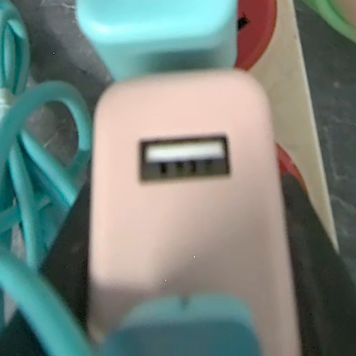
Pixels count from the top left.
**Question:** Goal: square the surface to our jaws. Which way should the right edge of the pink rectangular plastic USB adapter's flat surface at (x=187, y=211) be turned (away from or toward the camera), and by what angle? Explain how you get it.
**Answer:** Normal (right, down, forward): x=-0.08, y=0.01, z=-1.00
Line between the fingertips: x=1.00, y=0.02, z=-0.03
Result: Turn it away from the camera by 3 degrees.

